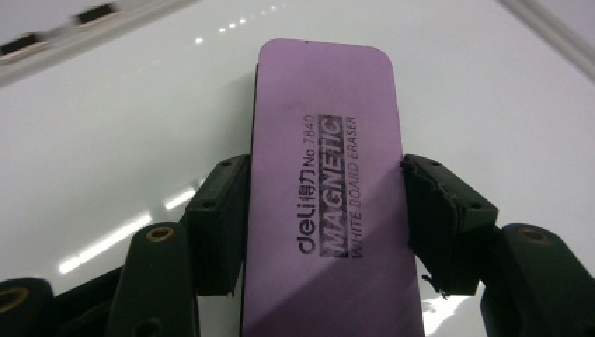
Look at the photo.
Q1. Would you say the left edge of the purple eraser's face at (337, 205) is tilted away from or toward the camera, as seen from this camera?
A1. Toward the camera.

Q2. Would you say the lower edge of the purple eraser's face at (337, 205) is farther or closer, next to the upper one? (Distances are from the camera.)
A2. Closer.

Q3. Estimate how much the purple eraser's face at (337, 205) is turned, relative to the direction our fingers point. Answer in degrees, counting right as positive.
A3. 8

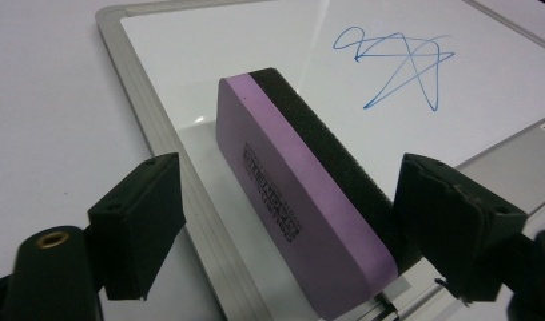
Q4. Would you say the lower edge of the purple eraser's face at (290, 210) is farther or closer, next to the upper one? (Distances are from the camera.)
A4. Farther.

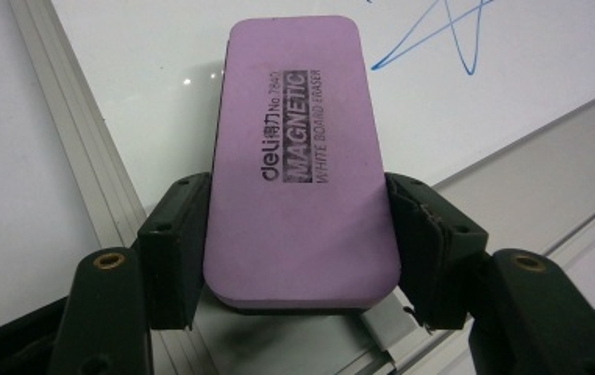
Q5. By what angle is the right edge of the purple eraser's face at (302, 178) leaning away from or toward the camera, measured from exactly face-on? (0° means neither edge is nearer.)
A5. Away from the camera by 7°.

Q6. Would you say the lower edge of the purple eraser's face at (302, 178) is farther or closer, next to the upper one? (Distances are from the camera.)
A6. Closer.

